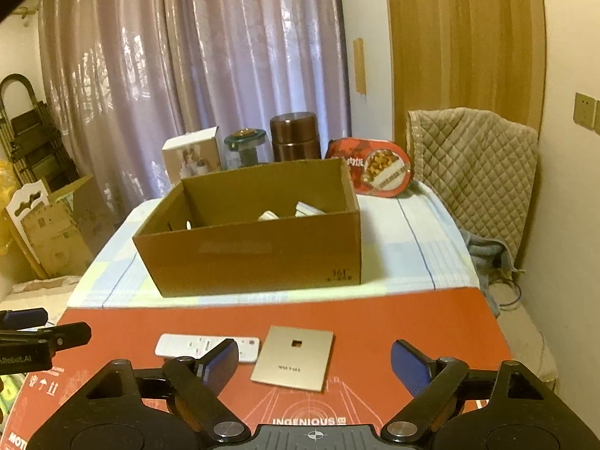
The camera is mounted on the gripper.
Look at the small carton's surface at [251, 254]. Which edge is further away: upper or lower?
lower

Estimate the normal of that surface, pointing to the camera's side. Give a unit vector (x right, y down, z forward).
(-0.03, 0.54, -0.84)

